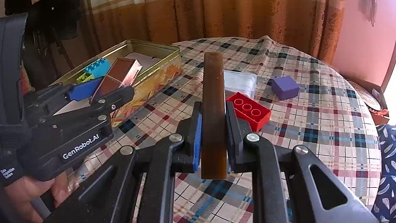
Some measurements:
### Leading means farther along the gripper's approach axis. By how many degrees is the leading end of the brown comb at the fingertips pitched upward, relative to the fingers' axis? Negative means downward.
40

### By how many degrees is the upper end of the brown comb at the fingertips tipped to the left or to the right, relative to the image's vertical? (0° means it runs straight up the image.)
to the right by 1°

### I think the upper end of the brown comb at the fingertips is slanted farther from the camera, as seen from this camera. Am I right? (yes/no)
yes

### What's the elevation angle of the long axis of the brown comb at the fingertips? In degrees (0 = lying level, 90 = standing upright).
26°

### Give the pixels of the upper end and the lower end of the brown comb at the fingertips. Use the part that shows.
(214, 52) and (213, 179)

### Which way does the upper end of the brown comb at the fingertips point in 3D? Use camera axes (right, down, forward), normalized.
x=0.06, y=-0.94, z=0.32

